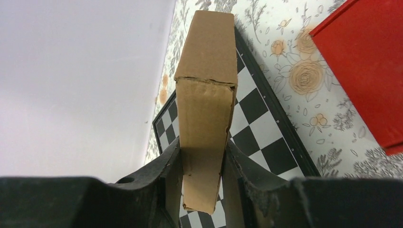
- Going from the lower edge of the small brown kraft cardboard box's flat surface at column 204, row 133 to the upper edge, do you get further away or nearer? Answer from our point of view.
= nearer
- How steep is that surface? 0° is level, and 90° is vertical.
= 56 degrees
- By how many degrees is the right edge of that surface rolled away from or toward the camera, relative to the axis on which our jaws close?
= toward by 8 degrees
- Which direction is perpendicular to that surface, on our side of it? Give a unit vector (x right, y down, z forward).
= x=-0.15, y=0.63, z=-0.76
